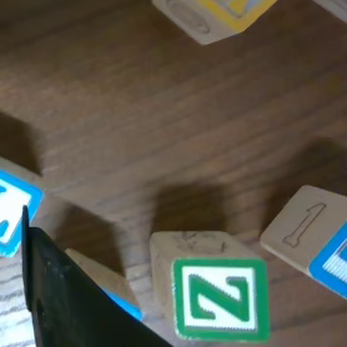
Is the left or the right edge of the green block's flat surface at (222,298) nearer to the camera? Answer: the left edge
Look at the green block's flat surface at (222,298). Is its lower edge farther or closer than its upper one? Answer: farther
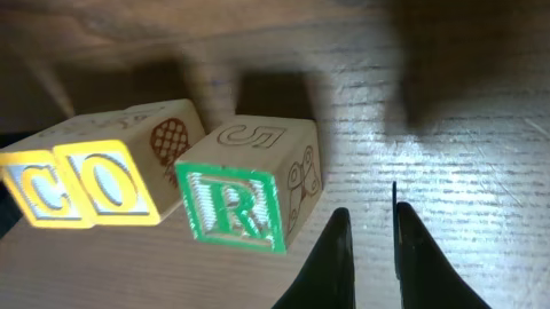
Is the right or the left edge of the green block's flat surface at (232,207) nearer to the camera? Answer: the right edge
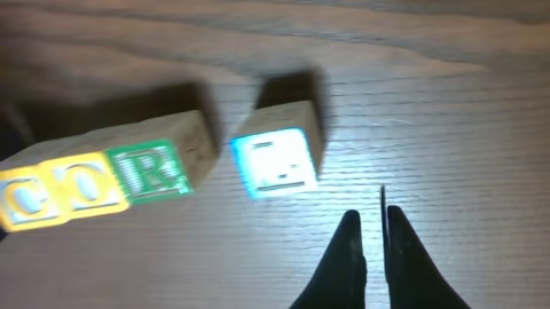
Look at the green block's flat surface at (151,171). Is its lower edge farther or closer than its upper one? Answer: farther
